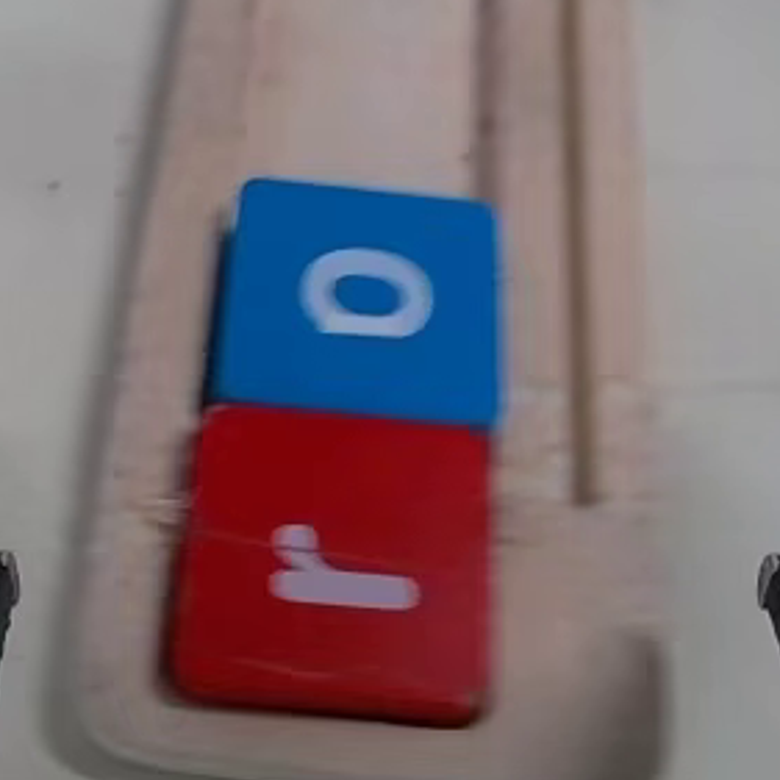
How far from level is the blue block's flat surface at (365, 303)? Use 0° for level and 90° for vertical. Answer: 1 degree.
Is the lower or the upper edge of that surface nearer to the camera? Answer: Lower.
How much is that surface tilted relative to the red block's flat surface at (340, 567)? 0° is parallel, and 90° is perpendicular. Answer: 2 degrees.
